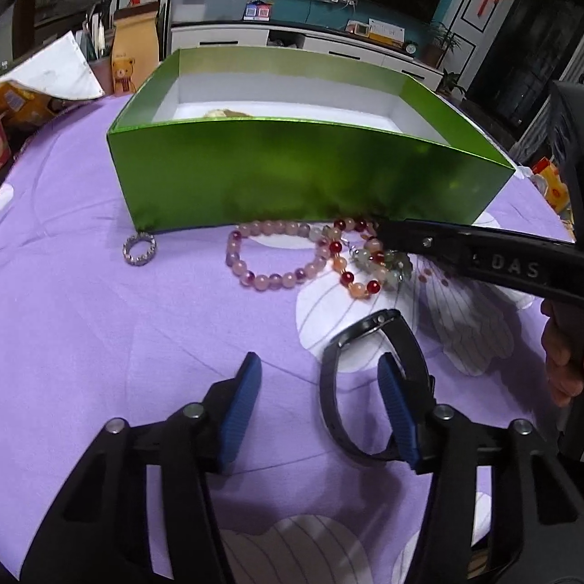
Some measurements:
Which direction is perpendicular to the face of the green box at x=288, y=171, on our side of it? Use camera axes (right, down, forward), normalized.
x=0.19, y=0.87, z=-0.46
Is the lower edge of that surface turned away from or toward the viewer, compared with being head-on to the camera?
Away.
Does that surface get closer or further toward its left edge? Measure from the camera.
Closer.
